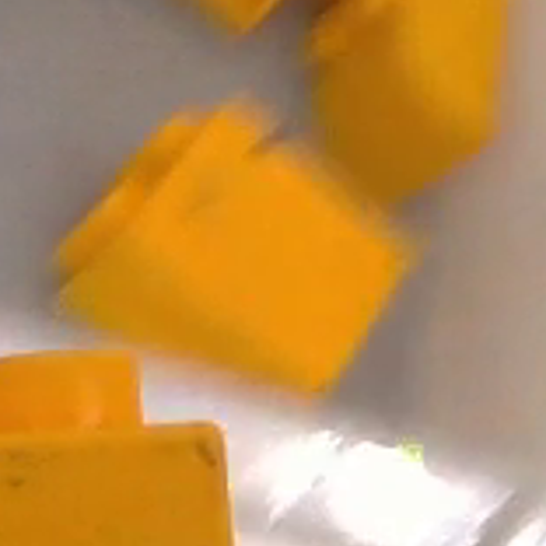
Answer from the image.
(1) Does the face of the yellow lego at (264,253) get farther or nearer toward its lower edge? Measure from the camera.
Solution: Nearer
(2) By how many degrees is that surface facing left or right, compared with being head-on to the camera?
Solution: 25 deg right
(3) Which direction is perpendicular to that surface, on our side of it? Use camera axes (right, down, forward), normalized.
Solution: [0.42, -0.28, -0.87]
